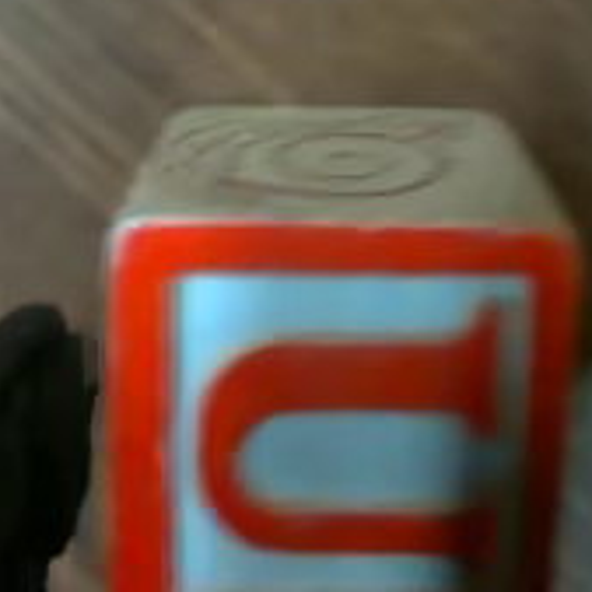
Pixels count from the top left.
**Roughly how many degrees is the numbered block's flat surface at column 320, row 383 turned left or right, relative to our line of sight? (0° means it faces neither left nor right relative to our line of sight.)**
Left by 1 degree

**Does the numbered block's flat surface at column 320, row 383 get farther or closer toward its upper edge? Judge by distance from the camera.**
Closer

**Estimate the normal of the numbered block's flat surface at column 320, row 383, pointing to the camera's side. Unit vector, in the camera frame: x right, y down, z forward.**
x=-0.03, y=0.38, z=-0.92

